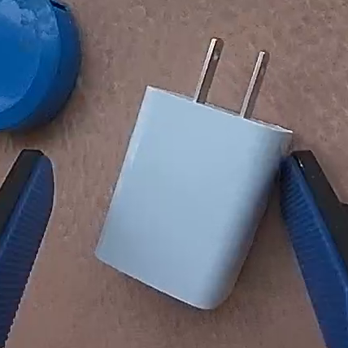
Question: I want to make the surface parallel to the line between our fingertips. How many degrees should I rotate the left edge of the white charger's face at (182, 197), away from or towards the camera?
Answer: Turn it 25° towards the camera.

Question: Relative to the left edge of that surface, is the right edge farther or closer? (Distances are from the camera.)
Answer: Closer.

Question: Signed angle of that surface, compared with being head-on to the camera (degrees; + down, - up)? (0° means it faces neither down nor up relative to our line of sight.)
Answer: 6

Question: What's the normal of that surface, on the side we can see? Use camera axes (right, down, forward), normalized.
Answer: (-0.41, 0.06, -0.91)

